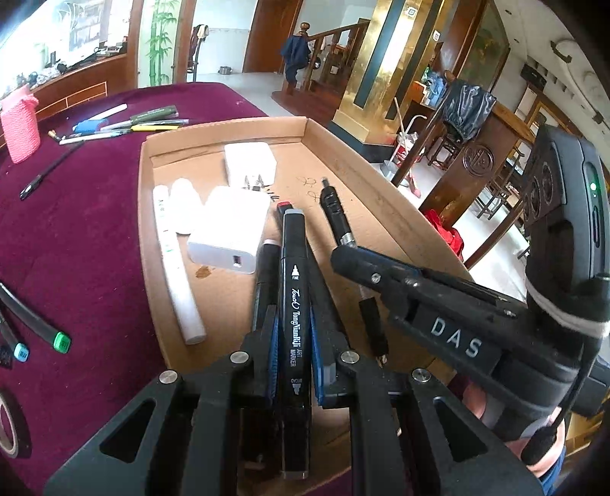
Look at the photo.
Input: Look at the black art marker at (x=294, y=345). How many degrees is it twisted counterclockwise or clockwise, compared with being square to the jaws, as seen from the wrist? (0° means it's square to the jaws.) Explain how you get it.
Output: Ends: upper (x=292, y=208); lower (x=297, y=478)
Axis, lower to upper (right, down, forward): [-0.04, -0.90, 0.44]
Fingers: [-0.06, -0.25, 0.97]
Result: 1 deg counterclockwise.
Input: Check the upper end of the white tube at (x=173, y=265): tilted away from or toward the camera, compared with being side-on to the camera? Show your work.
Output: Ends: upper (x=158, y=185); lower (x=197, y=343)
Axis, lower to upper (right, down, forward): [-0.48, -0.77, 0.42]
Result: Away.
